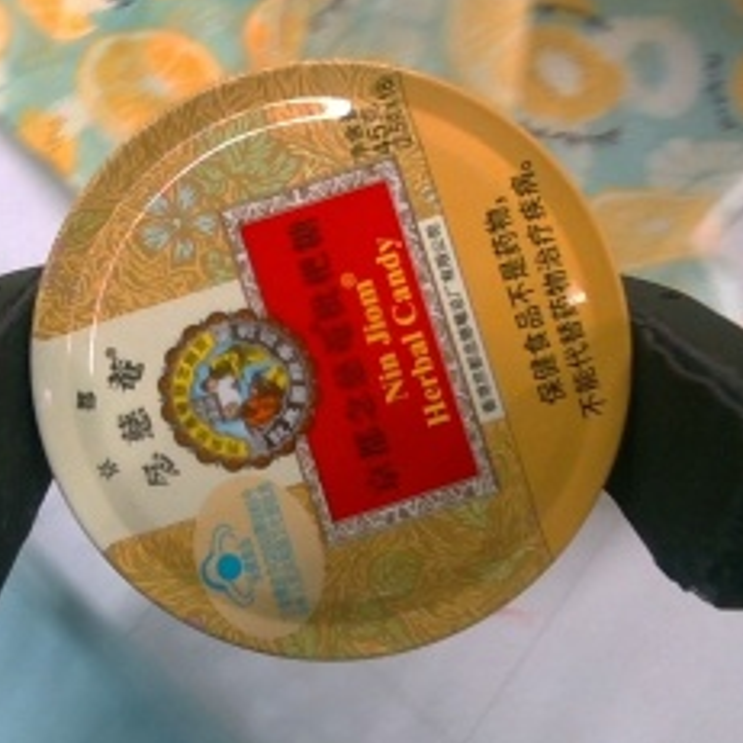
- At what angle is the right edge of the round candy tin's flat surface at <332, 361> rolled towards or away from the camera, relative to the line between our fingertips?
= 1 degree away from the camera
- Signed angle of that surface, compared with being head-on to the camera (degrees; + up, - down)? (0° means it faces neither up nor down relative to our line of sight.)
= 0
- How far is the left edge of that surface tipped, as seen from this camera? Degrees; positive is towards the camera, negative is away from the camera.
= 6
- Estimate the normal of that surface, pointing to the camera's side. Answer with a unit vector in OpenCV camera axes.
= (0.15, 0.02, -0.99)
